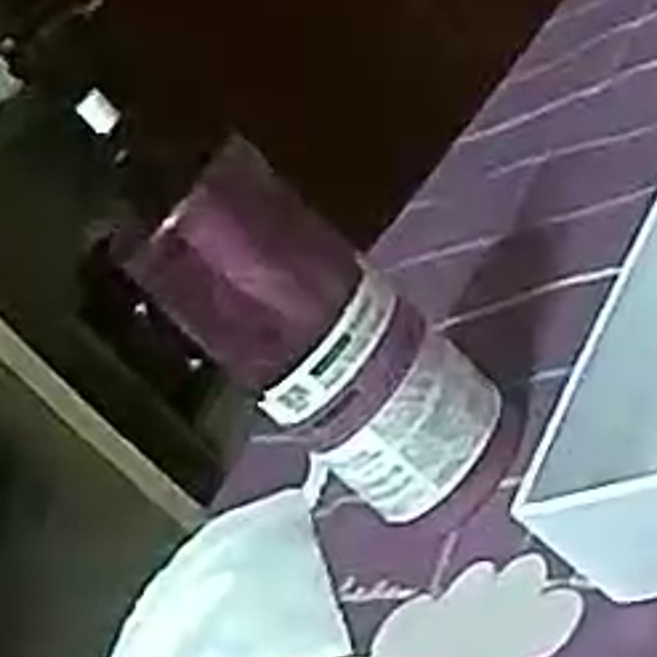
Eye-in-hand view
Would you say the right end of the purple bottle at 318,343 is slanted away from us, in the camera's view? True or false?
true
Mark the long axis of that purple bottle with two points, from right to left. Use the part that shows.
467,480 and 174,201
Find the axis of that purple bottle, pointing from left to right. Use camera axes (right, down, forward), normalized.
(0.72, 0.65, 0.22)
